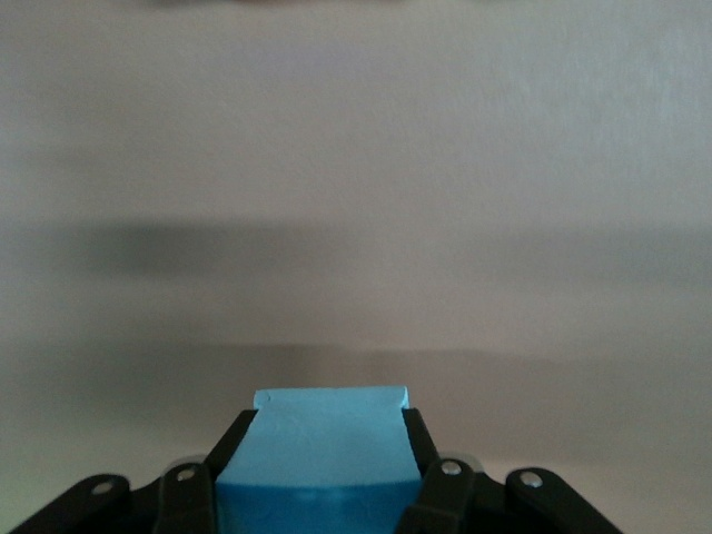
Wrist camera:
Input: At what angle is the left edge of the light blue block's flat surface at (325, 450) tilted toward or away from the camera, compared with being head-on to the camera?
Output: 5° away
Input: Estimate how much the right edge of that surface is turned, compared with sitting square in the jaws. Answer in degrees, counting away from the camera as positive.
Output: -1
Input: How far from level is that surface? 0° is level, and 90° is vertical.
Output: 86°
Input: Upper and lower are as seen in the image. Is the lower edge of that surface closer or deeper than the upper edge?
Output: closer
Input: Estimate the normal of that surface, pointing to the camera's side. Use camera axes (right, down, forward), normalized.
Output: (-0.02, -0.99, -0.16)
